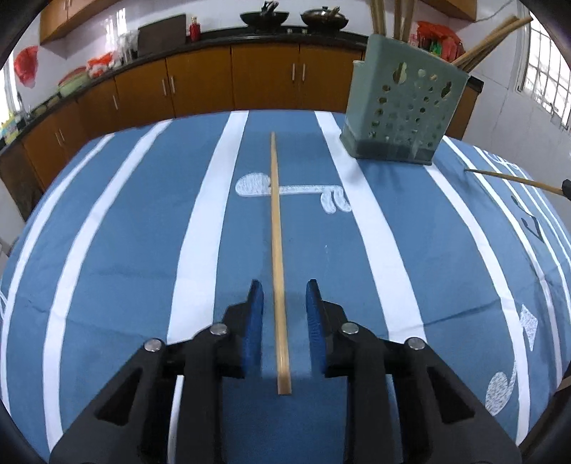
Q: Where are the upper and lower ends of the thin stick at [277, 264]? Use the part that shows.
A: [273, 132] and [284, 394]
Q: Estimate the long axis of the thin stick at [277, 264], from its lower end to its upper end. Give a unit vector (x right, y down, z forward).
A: (-0.06, -0.77, 0.63)
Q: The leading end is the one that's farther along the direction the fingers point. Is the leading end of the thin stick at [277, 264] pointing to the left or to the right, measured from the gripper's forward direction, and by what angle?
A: To the left by 4°.
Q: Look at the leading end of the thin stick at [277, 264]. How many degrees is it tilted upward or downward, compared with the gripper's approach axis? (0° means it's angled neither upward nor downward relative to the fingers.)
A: Upward by 35°.
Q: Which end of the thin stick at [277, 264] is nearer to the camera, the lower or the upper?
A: The lower end.
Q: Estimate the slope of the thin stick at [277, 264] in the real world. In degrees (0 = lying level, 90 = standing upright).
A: 0°.
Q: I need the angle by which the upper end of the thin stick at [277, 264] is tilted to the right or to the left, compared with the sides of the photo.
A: To the left by 2°.
